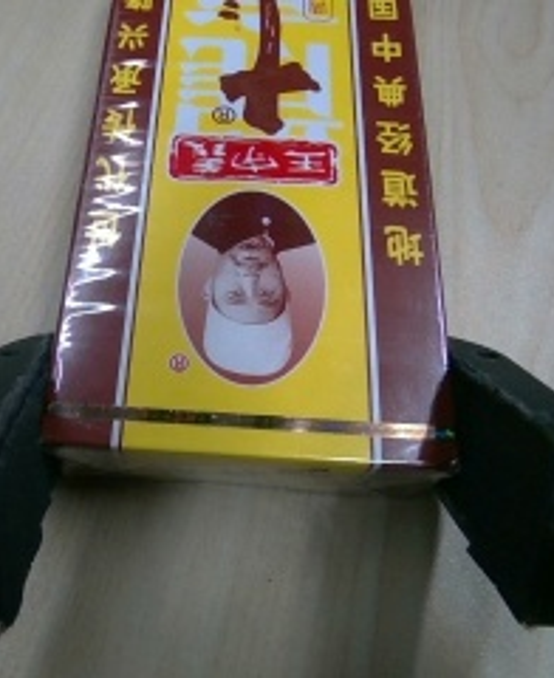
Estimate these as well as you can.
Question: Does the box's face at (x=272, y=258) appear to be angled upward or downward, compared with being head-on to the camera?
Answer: upward

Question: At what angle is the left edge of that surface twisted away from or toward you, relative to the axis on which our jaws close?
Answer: 2 deg away from me

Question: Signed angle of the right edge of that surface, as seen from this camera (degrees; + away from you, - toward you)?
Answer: 6

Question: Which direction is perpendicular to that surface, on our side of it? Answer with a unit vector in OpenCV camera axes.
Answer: x=0.11, y=-0.37, z=-0.92

